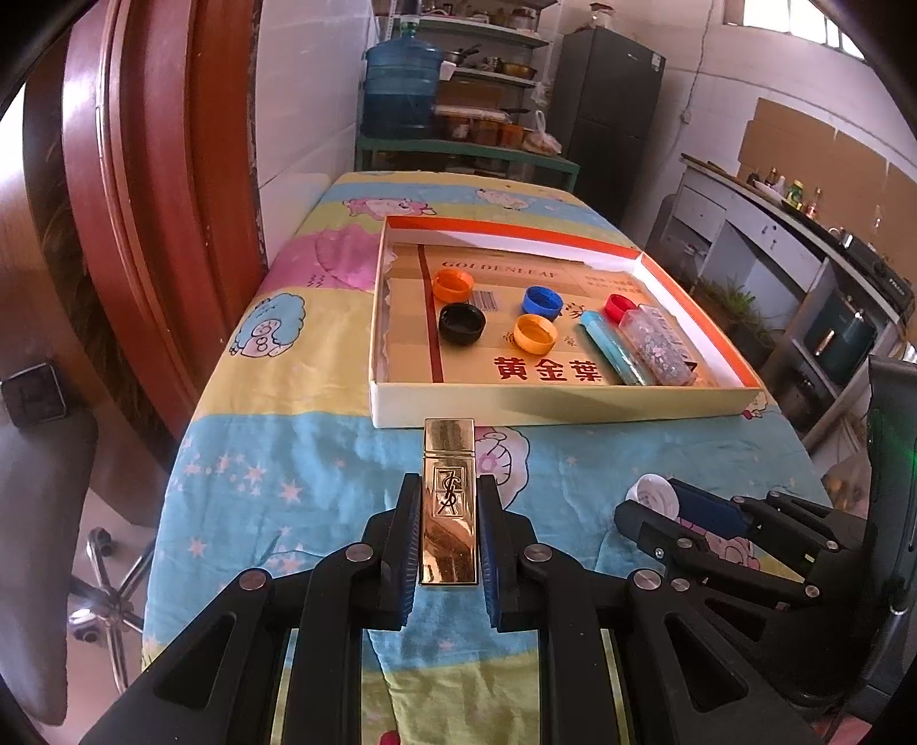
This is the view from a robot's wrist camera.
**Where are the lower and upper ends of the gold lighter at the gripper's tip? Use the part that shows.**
450,585 and 449,419

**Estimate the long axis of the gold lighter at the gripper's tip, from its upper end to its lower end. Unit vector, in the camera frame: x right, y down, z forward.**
[0.02, 0.84, -0.55]

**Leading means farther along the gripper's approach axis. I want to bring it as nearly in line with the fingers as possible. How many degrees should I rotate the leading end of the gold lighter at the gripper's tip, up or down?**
turn it down by 45 degrees

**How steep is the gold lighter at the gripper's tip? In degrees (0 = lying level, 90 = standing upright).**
13 degrees

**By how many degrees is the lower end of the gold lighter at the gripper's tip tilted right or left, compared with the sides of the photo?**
0 degrees

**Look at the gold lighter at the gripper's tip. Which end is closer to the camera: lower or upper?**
the lower end

